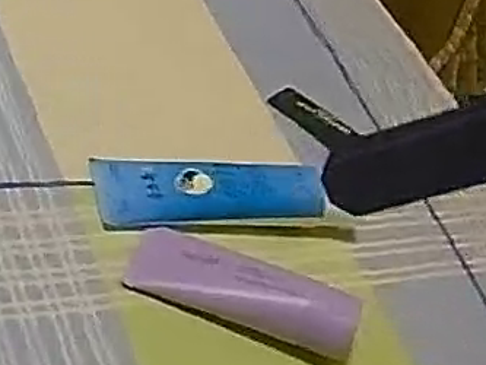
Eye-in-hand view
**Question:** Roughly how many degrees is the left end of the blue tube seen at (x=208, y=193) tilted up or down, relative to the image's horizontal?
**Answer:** 0 degrees

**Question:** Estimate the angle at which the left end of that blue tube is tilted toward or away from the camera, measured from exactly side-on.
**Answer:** 12 degrees toward

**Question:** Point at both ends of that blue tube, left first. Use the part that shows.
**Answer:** (x=89, y=194) and (x=327, y=193)

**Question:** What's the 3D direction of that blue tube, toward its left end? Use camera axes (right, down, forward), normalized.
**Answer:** [-0.97, 0.02, -0.24]

